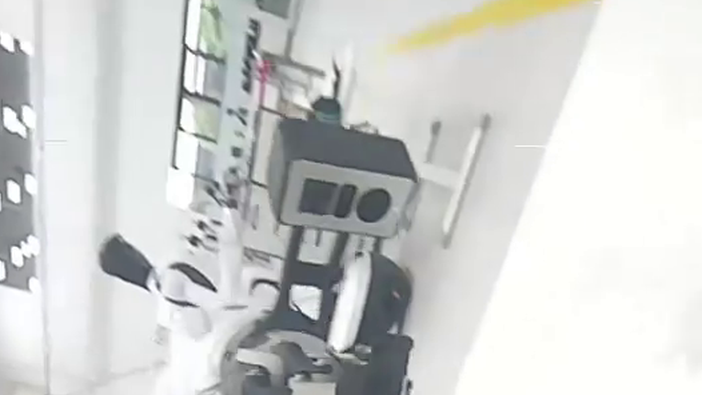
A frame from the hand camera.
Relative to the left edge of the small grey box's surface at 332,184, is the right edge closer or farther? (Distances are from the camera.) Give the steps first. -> Normal (right, down, forward): (0.27, 0.52, -0.81)
Result: Farther
